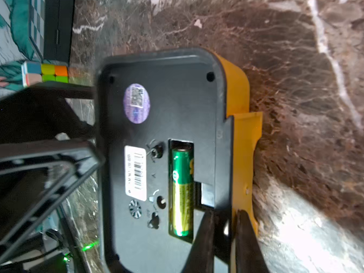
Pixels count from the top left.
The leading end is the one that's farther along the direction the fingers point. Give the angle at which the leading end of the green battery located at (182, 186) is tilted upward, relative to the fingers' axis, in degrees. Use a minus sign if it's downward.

66

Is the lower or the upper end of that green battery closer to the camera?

the upper end

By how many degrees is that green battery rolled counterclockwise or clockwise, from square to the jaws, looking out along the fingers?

0°

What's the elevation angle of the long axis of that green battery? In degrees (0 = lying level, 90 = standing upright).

1°

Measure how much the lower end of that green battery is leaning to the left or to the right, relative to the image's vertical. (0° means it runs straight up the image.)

1° to the right

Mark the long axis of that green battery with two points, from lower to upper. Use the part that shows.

(182, 236) and (181, 143)

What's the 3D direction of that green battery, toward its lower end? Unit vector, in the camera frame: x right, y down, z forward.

(0.02, 0.99, 0.15)

